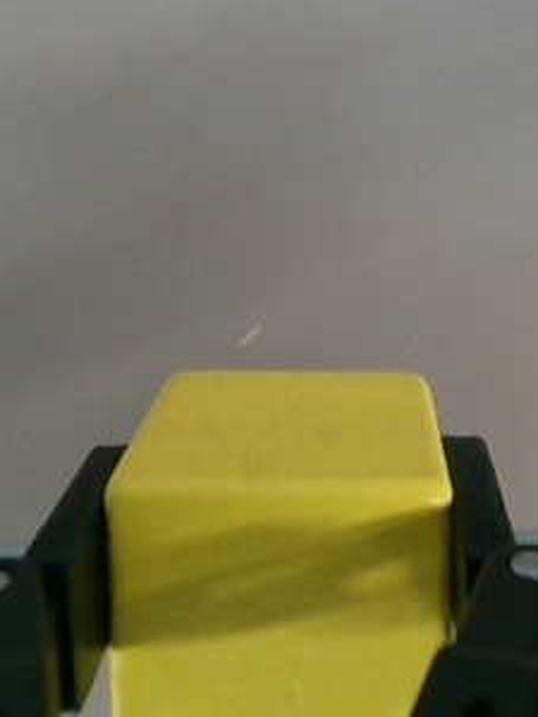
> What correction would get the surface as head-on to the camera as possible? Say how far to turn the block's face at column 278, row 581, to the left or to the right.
Turn it 3° right
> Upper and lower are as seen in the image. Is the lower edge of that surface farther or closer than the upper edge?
Farther
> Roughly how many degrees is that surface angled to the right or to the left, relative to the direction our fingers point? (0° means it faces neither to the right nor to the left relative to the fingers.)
1° right
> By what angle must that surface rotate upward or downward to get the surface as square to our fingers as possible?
Turn it 1° down
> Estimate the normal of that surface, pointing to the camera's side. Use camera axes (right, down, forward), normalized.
[-0.06, 0.32, -0.95]
